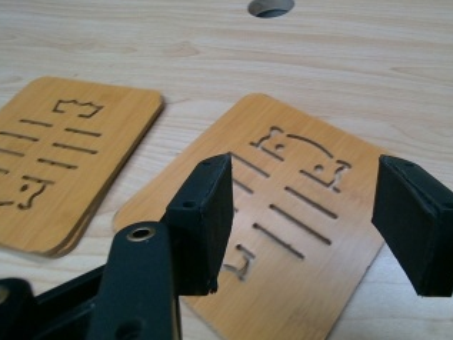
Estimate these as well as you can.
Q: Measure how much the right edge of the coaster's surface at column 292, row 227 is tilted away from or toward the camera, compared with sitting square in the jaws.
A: 6 deg toward
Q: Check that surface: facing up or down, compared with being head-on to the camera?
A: Up
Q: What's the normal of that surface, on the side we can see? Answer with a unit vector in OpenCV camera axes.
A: [-0.24, -0.57, -0.79]
